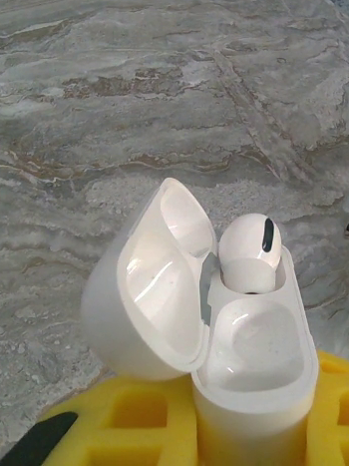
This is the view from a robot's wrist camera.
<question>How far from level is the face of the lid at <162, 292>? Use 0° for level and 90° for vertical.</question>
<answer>34 degrees.</answer>
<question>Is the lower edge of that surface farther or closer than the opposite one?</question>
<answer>Closer.</answer>
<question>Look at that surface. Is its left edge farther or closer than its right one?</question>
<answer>Closer.</answer>
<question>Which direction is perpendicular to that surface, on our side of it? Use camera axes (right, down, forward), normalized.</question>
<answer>(0.69, -0.45, -0.57)</answer>
